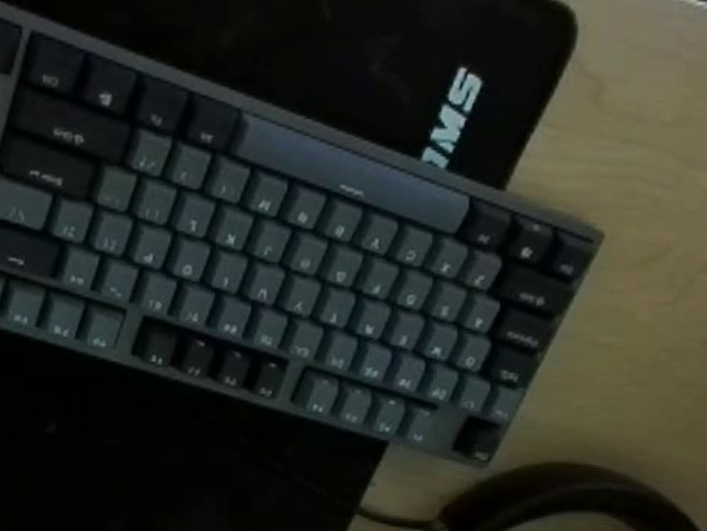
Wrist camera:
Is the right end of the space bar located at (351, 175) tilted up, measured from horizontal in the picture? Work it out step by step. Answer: Ends: right (464, 218); left (239, 133)
Result: nope
